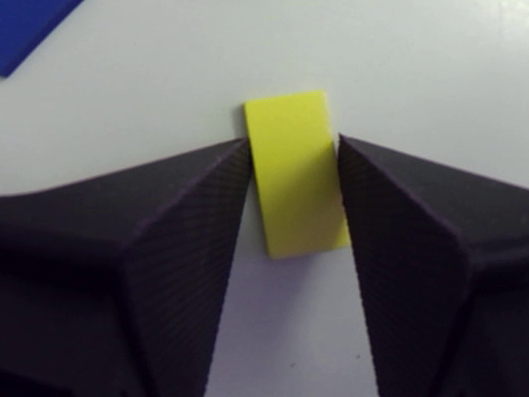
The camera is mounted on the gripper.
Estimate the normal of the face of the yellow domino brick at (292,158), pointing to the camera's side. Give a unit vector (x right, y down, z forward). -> (0.06, 0.28, -0.96)
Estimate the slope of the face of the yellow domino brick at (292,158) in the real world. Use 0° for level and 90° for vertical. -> 7°
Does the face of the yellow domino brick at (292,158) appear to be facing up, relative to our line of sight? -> No
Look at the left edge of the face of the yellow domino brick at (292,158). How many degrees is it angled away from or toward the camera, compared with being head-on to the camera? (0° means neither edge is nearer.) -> 7° toward the camera
